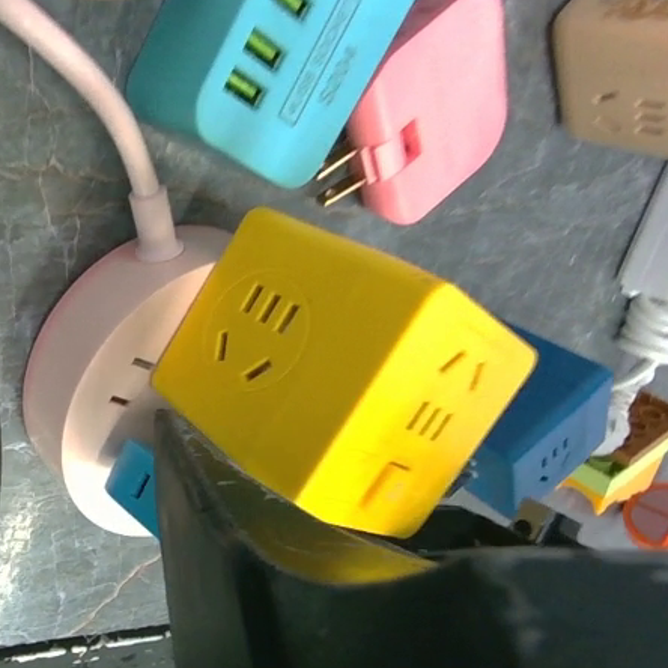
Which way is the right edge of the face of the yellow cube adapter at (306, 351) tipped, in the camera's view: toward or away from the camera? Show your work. Normal (right, down, forward): [-0.42, -0.24, -0.88]
Result: toward
